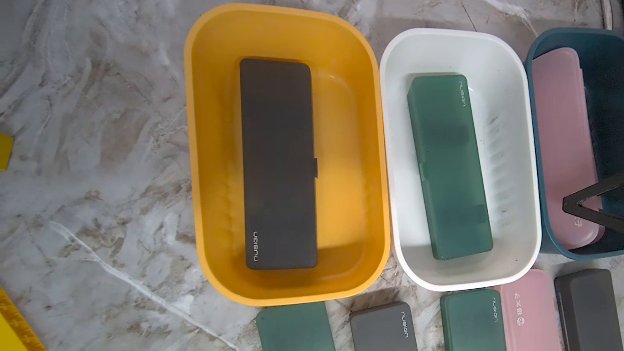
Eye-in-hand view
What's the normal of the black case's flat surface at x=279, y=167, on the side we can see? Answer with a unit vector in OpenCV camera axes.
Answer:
[-0.06, -0.26, -0.96]
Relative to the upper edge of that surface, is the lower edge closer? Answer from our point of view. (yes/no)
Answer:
Yes
